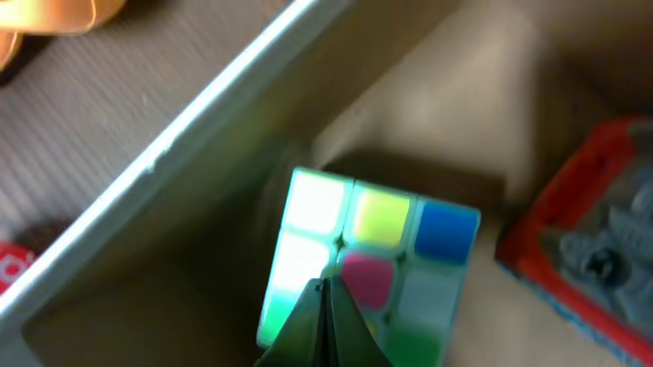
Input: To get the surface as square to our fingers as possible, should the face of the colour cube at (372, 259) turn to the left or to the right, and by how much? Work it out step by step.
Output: Normal (right, down, forward): (-0.10, 0.00, -1.00)
Fingers: (0.00, -0.42, 0.91)
Result: turn it to the right by 6 deg
